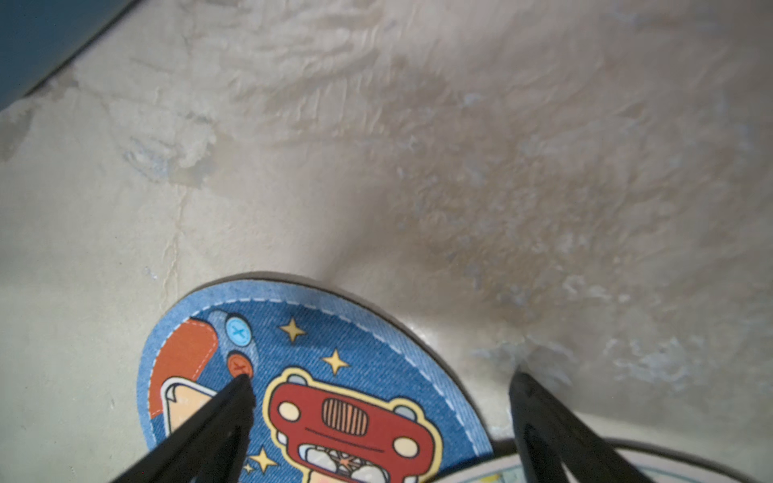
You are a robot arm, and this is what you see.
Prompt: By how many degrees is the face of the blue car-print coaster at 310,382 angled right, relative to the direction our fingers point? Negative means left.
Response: -13

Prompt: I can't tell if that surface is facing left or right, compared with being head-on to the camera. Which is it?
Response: Left.

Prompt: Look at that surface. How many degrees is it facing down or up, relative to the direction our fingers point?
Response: 11 degrees up.

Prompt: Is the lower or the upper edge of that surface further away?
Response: Lower.

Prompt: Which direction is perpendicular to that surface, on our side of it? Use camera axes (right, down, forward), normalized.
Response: [-0.21, 0.27, -0.94]

